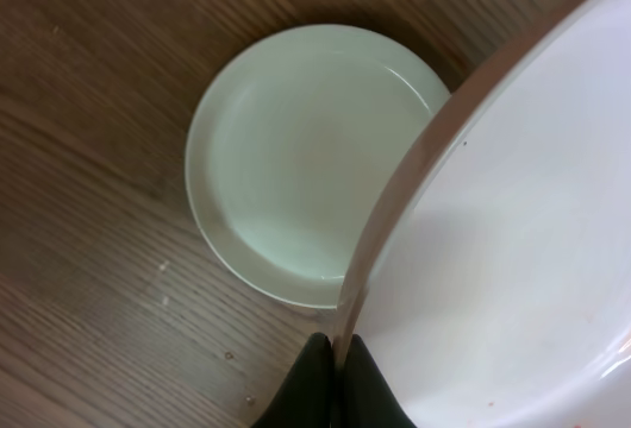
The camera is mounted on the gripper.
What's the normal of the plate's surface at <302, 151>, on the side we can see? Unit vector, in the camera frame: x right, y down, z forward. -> (0.01, 0.24, -0.97)
